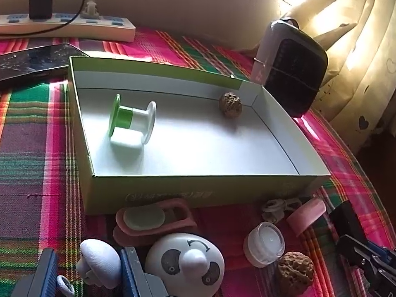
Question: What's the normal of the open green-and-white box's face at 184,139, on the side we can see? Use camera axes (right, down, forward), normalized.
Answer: x=0.41, y=-0.70, z=-0.58

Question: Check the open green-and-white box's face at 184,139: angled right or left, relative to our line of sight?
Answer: Right.

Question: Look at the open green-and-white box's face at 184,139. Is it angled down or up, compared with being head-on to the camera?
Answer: Up.

